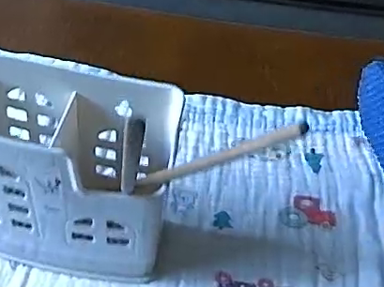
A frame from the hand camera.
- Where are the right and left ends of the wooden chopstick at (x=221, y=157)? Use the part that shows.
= (x=308, y=124) and (x=133, y=186)
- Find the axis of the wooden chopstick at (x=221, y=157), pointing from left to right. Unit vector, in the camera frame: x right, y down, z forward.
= (0.56, -0.23, -0.80)
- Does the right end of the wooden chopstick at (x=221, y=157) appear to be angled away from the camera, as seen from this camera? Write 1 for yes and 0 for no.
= 0
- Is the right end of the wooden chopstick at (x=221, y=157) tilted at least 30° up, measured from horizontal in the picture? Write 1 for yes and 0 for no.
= 0
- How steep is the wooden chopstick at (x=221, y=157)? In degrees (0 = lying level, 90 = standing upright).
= 53°.
